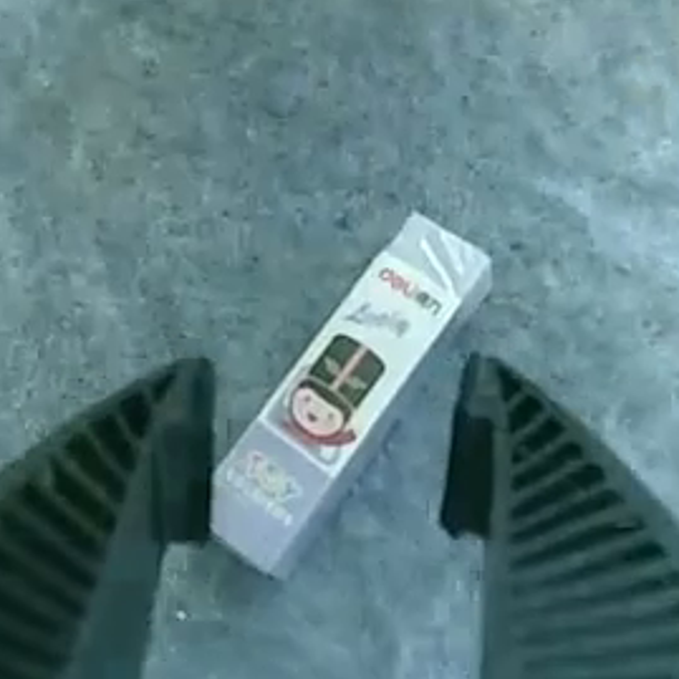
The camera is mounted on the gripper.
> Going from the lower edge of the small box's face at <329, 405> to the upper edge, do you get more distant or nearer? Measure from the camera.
More distant
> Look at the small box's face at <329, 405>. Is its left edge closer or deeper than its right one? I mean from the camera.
Deeper
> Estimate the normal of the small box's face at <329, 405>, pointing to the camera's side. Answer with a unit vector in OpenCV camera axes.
[-0.14, -0.28, -0.95]
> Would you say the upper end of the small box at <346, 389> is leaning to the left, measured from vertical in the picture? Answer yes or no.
No
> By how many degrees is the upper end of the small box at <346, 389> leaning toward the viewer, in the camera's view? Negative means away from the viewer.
-7
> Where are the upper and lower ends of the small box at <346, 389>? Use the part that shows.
<458, 234> and <230, 551>
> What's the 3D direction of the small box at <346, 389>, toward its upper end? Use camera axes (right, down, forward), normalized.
[0.59, -0.79, 0.15]
